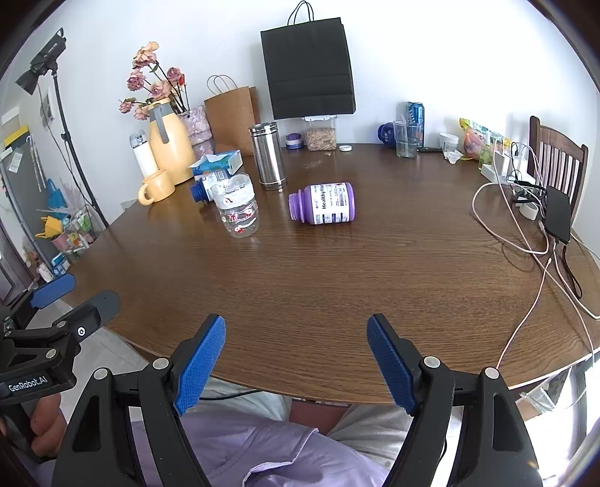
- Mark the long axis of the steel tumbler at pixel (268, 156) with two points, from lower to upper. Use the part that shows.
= (273, 190) and (263, 123)
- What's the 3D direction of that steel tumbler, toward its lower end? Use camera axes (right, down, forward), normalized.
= (0.10, 0.81, 0.58)
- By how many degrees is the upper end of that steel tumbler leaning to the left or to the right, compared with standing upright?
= to the right by 3 deg
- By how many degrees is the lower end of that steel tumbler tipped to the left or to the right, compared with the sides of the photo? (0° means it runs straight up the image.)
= to the right by 9 deg
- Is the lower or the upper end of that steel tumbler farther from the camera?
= the lower end
